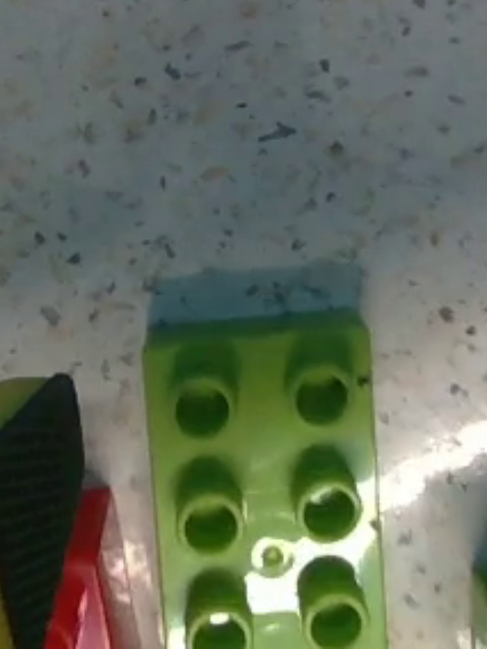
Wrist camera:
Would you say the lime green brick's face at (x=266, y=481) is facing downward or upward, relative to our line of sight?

Downward

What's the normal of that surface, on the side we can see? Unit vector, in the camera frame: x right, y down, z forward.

[-0.02, 0.27, -0.96]

